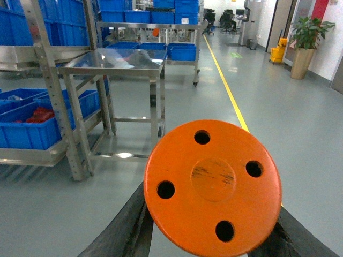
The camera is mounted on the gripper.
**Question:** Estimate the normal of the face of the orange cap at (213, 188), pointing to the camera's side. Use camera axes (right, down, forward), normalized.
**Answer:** (-0.02, -0.26, -0.96)

